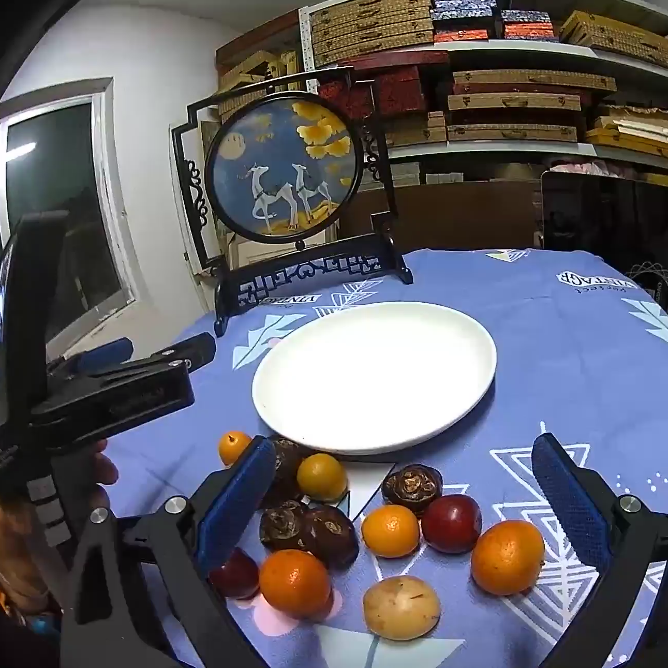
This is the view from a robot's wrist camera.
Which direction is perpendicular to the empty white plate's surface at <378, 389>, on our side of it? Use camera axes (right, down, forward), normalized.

[-0.23, -0.86, -0.46]

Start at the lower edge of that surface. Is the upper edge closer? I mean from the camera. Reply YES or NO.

NO

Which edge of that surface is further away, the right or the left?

left

